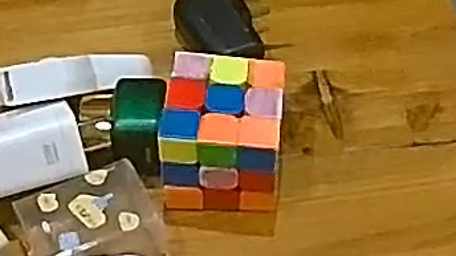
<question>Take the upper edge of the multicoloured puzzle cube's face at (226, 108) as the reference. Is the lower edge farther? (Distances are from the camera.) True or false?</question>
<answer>false</answer>
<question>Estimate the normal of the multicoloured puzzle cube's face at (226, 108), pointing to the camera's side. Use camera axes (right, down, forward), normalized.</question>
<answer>[0.04, -0.61, -0.79]</answer>
